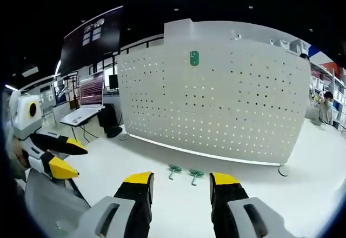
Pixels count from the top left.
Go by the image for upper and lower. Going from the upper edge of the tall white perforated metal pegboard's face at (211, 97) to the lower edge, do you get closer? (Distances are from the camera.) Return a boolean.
false
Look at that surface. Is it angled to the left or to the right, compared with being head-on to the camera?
left
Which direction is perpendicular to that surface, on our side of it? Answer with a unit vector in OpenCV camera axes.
[-0.45, 0.35, -0.82]
